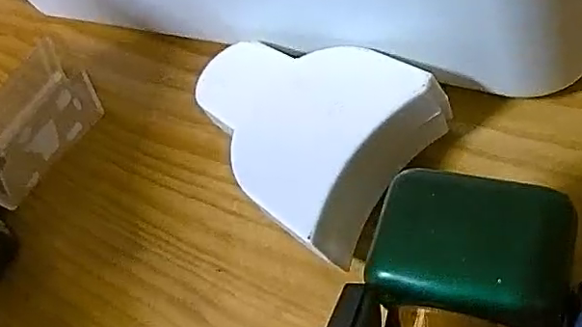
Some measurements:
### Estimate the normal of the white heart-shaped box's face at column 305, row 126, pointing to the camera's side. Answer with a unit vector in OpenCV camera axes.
x=-0.52, y=-0.51, z=-0.69

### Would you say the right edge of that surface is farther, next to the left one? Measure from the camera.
no

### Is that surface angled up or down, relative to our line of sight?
up

